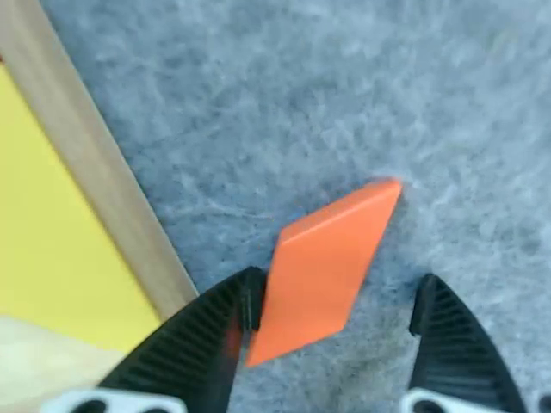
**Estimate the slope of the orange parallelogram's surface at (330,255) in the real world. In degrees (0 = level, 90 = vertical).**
1°

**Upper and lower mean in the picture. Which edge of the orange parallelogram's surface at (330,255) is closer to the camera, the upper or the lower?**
the upper edge

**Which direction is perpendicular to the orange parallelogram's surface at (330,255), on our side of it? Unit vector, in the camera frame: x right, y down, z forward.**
x=-0.05, y=0.42, z=-0.91

